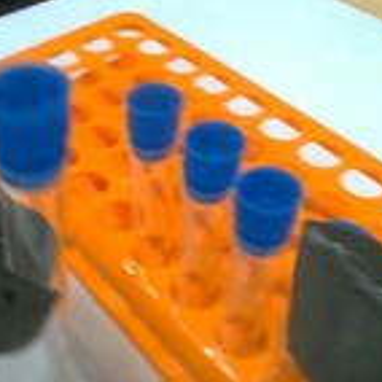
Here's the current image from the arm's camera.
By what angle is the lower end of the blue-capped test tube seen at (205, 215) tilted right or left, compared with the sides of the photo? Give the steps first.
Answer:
Ends: lower (197, 307); upper (212, 121)
Result: left by 5°
